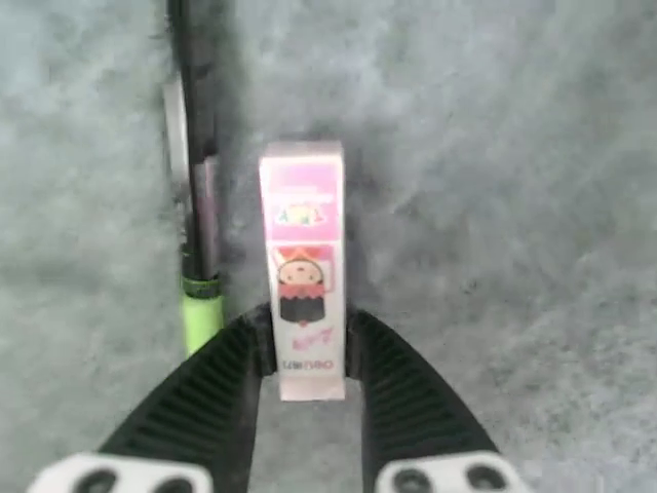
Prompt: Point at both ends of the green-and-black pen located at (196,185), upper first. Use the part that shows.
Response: (187,0) and (204,353)

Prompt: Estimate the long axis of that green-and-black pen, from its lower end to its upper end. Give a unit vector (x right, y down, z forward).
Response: (0.07, -0.91, -0.41)

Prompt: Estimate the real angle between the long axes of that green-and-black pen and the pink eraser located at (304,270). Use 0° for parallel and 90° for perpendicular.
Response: 9°

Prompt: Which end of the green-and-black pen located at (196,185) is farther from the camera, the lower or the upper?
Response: the lower end

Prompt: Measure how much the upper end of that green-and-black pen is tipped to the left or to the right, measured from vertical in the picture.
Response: 3° to the left

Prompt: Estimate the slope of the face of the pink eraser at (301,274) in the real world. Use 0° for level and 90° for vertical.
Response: 6°

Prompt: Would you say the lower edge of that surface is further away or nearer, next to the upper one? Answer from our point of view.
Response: further away

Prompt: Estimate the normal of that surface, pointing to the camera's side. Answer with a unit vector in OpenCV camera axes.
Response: (-0.05, 0.53, -0.85)

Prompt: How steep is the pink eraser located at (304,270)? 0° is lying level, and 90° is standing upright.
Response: 6°

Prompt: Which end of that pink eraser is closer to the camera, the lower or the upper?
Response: the upper end

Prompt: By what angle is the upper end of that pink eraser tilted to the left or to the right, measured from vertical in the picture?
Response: 4° to the left

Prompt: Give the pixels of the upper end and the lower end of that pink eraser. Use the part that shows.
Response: (296,141) and (312,401)

